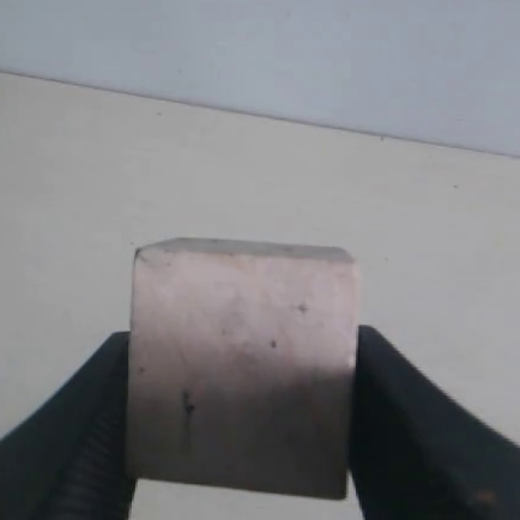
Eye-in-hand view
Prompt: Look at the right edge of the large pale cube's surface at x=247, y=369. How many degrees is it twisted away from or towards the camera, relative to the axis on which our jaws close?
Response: 6 deg towards.

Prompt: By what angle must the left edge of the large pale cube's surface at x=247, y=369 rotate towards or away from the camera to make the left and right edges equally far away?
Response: Turn it 4 deg towards the camera.

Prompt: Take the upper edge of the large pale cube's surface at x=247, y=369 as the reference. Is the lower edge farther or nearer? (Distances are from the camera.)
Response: Farther.

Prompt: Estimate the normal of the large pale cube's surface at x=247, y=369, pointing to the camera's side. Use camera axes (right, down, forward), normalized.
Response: [-0.04, 0.11, -0.99]

